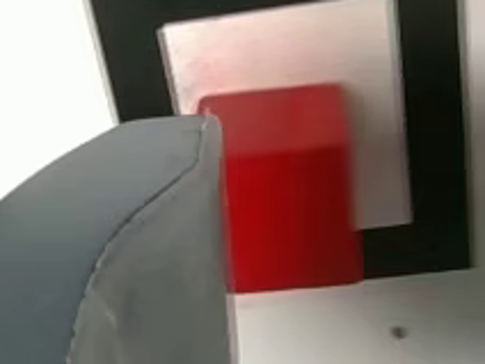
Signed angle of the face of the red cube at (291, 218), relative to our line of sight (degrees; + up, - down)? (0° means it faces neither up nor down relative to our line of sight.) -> -24
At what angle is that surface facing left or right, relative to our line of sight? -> Right by 3 degrees.
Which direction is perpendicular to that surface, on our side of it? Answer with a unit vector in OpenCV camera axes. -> [0.00, 0.38, -0.93]
